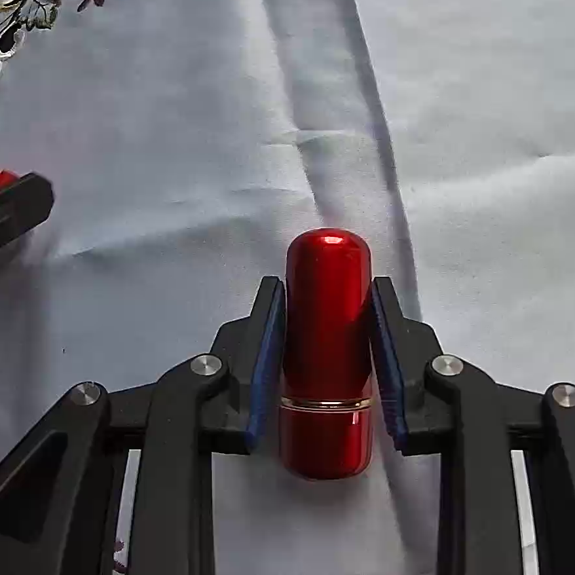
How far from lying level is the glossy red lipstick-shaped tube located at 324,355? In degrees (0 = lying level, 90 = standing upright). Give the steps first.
Ends: upper 323,228; lower 325,480
Axis, lower to upper (right, down, forward): (0.01, -1.00, 0.05)
Up: (-0.10, -0.08, -0.99)
Result: 1°
